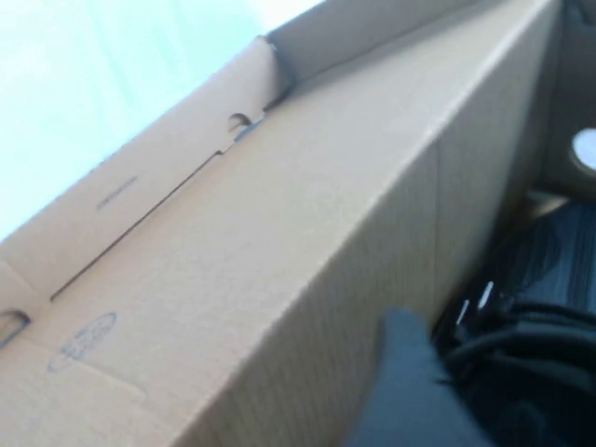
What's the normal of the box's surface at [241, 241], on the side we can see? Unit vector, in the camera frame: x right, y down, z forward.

(-0.52, -0.77, -0.36)

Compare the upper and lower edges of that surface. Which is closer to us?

Lower

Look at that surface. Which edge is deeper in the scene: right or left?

Left

